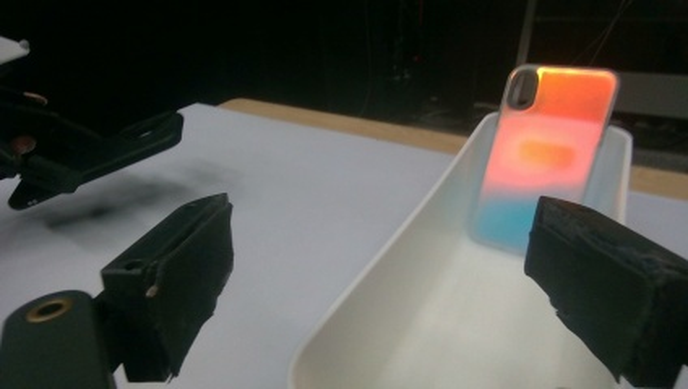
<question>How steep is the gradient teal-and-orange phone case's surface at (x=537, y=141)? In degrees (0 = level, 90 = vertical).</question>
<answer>61 deg</answer>
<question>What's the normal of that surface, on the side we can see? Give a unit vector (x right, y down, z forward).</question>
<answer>x=-0.41, y=0.08, z=-0.91</answer>
